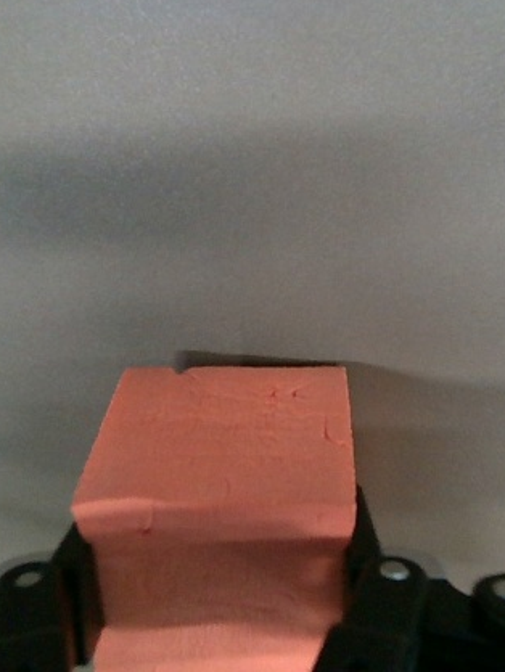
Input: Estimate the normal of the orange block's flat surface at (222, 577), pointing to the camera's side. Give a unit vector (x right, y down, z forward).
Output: x=-0.05, y=0.40, z=-0.91
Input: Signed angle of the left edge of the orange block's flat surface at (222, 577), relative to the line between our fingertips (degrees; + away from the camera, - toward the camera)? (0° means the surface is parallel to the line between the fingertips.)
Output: 2
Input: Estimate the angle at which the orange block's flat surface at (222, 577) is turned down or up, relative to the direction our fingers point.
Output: 13 deg down
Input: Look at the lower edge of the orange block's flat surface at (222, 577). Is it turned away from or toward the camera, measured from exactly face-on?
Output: away
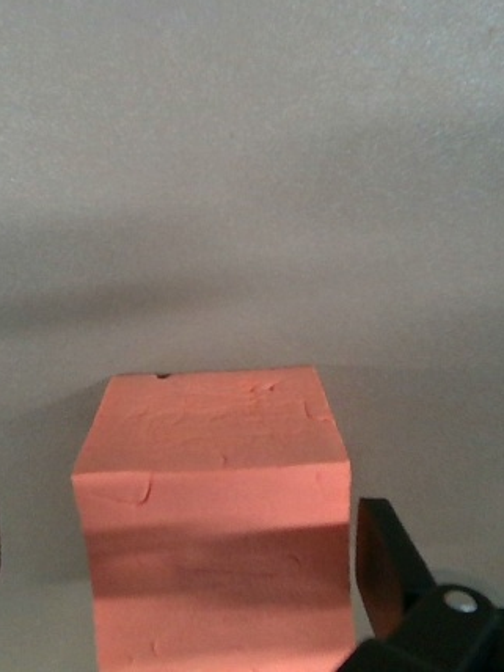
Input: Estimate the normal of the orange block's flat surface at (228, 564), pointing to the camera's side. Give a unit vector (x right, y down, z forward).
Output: x=0.04, y=0.28, z=-0.96
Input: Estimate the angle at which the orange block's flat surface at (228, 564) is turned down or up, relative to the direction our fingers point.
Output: 8 deg down
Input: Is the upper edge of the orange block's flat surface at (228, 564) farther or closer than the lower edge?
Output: closer
